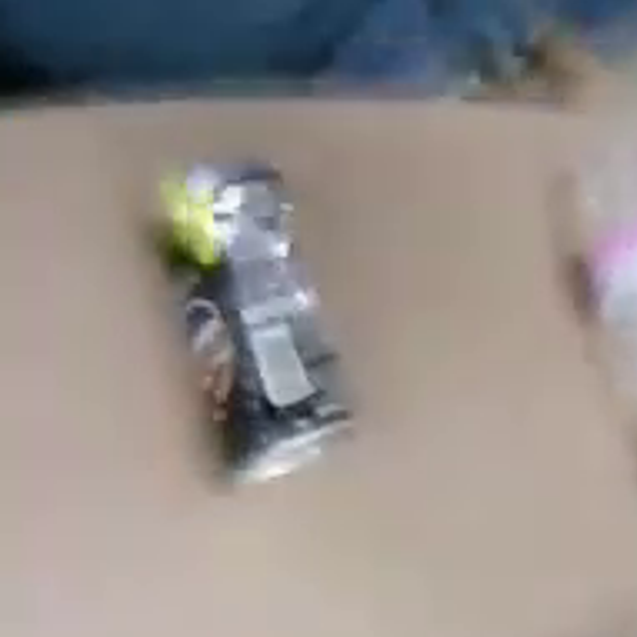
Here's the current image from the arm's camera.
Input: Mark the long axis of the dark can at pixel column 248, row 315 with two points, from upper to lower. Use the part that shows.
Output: column 214, row 160 and column 291, row 469
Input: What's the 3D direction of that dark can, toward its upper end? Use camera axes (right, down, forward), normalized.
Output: (-0.30, -0.93, 0.22)
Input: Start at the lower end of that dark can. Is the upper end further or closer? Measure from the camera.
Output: further
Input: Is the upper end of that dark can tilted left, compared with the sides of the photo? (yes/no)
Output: yes
